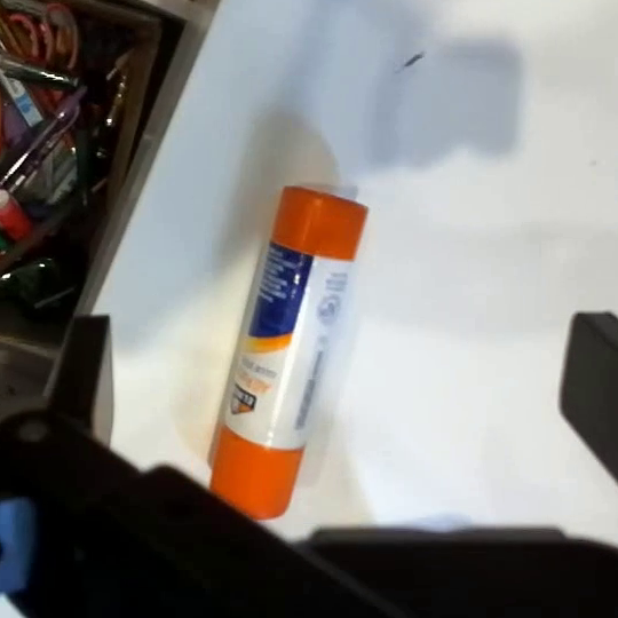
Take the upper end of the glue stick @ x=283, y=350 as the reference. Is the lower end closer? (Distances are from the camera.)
No.
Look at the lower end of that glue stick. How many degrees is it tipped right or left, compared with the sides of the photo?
14 degrees left.
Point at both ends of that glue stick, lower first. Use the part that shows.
x=243, y=514 and x=323, y=191
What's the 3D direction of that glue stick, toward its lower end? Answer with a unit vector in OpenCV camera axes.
x=-0.24, y=0.95, z=0.21
